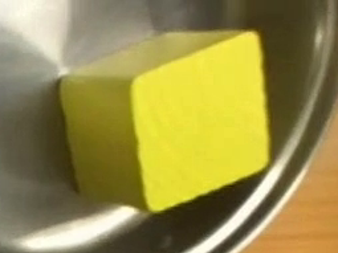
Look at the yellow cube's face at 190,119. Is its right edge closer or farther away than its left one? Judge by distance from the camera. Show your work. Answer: Normal (right, down, forward): [0.54, 0.14, -0.83]
Result: Farther away
